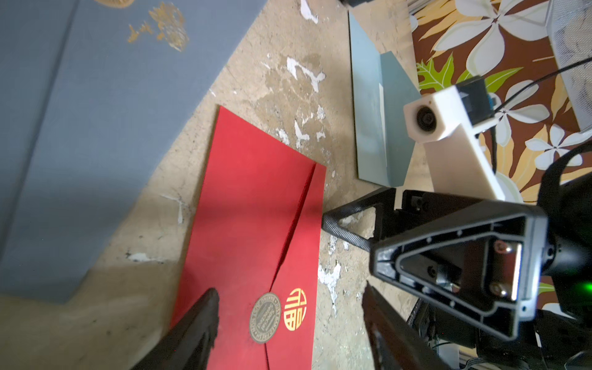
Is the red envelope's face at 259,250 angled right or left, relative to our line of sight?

Right

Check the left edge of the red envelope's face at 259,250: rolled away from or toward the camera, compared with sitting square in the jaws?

Toward

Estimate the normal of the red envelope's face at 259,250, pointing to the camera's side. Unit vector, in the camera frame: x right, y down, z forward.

(0.73, -0.11, -0.67)

